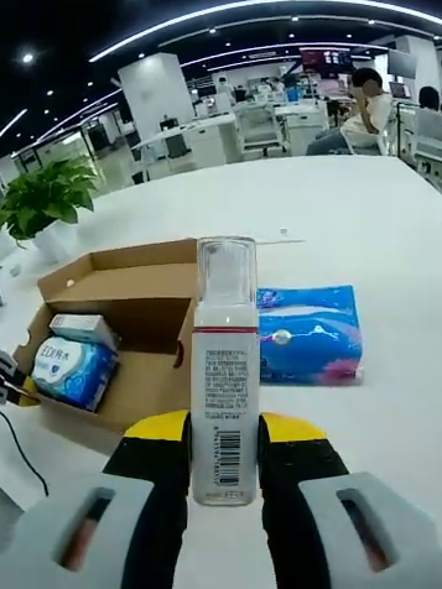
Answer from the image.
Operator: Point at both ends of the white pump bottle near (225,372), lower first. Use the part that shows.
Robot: (216,506) and (231,236)
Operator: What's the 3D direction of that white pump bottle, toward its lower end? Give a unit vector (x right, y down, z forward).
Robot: x=-0.05, y=0.97, z=-0.22
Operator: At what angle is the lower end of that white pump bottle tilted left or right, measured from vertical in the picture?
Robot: left by 3°
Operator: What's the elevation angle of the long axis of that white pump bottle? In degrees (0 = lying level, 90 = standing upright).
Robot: 32°
